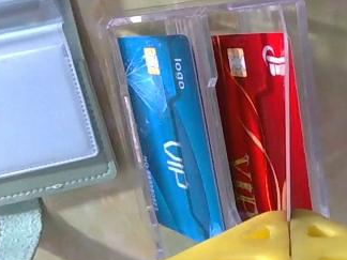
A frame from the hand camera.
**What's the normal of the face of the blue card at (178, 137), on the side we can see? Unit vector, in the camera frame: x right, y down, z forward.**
x=-0.80, y=0.32, z=-0.51

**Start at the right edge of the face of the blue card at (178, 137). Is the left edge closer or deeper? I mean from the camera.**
deeper

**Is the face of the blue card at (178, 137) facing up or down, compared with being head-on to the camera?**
down

